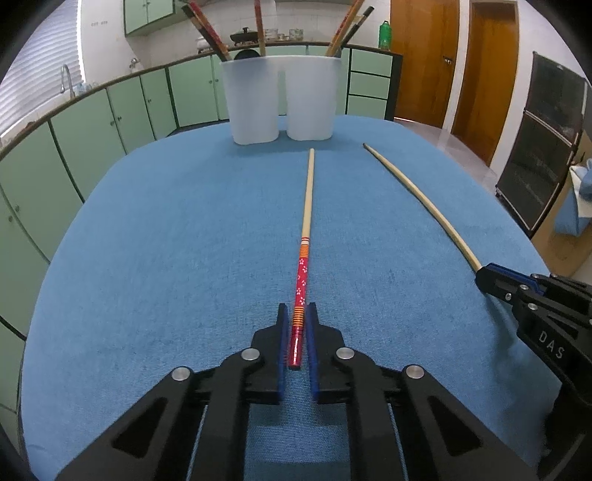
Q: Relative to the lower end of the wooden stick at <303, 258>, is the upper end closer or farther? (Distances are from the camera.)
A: Farther
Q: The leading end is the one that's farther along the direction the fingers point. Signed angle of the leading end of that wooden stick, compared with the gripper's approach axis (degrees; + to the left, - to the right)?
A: -6
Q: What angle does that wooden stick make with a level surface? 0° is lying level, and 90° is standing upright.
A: 0°
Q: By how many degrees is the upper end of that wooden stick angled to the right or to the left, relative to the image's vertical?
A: 5° right
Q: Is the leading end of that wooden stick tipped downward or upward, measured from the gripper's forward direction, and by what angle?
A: 35° up
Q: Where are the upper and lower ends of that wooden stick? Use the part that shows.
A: <312, 148> and <293, 368>
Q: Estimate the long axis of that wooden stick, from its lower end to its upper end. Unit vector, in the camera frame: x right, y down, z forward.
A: x=0.09, y=-0.73, z=0.67
